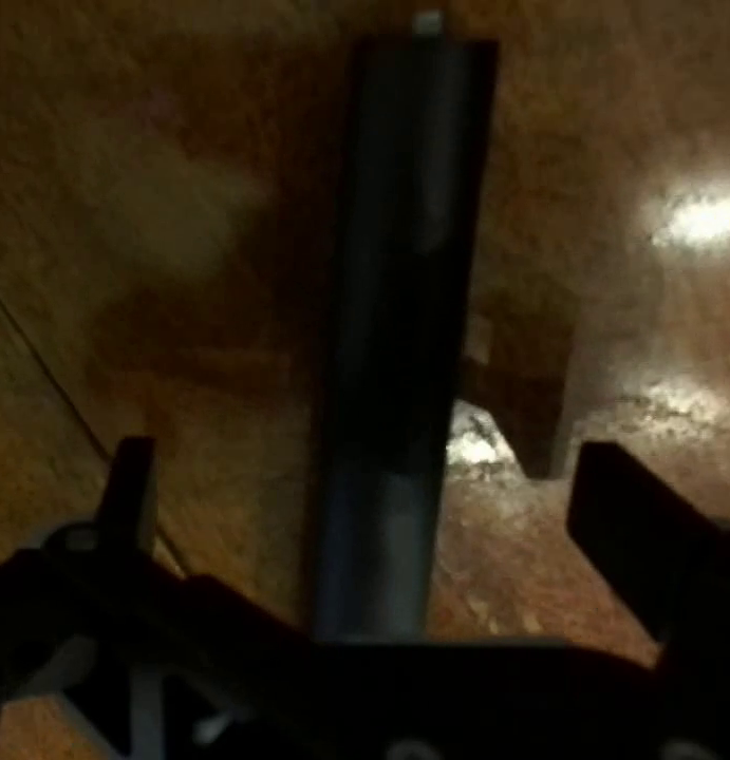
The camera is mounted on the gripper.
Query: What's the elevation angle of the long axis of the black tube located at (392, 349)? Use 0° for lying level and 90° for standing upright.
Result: 0°
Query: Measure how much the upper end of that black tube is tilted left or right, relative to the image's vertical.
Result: right by 5°
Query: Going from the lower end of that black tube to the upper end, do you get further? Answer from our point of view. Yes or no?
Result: no
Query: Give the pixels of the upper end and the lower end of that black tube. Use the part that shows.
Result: (421, 36) and (365, 648)
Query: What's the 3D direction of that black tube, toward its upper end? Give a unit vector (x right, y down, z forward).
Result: (0.07, -0.94, -0.33)
